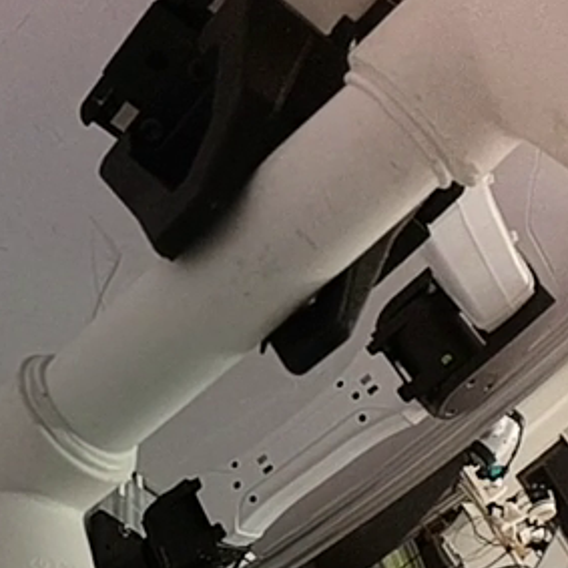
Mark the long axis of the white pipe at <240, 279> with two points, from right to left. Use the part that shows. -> <406, 129> and <72, 426>
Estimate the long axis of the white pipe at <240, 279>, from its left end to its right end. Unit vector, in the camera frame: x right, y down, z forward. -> x=0.75, y=-0.65, z=-0.12
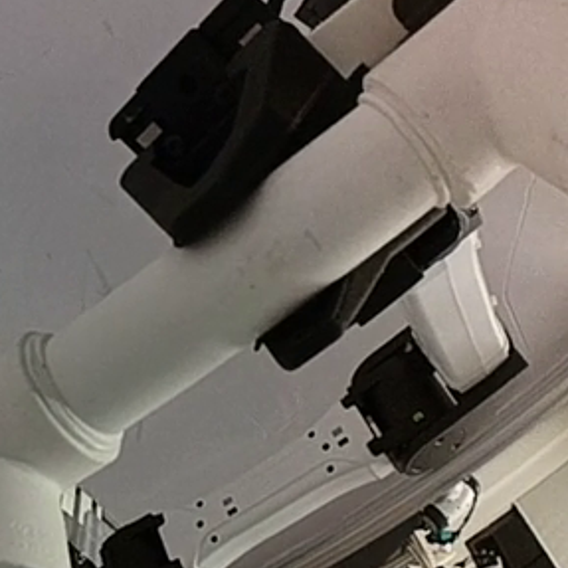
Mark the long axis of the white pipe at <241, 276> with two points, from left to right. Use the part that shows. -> <68, 404> and <410, 143>
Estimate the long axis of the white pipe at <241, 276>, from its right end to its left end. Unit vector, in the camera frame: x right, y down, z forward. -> x=-0.80, y=0.60, z=0.02
